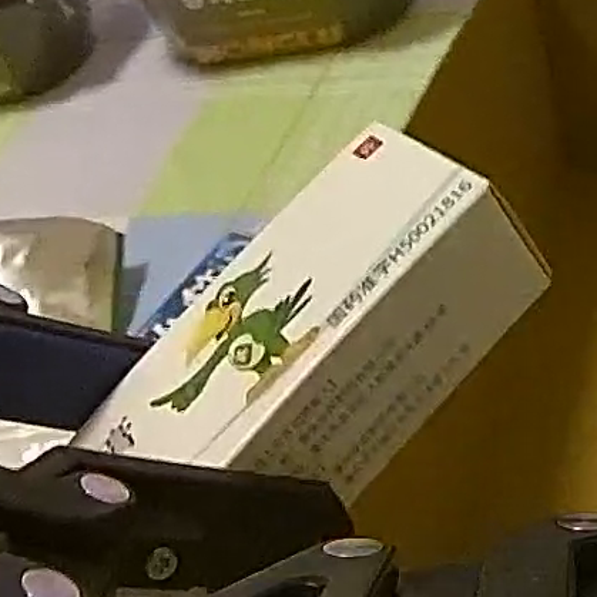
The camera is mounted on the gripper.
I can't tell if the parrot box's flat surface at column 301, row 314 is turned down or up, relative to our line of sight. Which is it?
up
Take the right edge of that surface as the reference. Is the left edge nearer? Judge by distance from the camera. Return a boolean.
false
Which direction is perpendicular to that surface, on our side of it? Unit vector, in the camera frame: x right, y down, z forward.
x=-0.54, y=-0.59, z=-0.60
